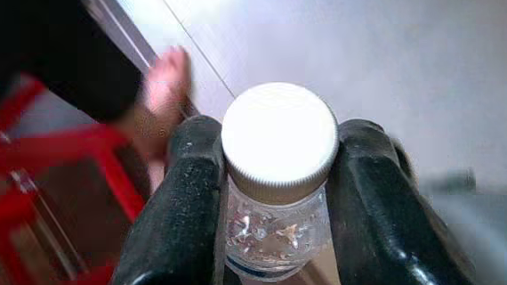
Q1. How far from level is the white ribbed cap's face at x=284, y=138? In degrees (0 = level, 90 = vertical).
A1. 28 deg

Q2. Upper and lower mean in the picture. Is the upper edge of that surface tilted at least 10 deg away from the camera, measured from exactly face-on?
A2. yes

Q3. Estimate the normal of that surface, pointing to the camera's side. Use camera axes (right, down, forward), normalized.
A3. (-0.07, -0.44, -0.89)

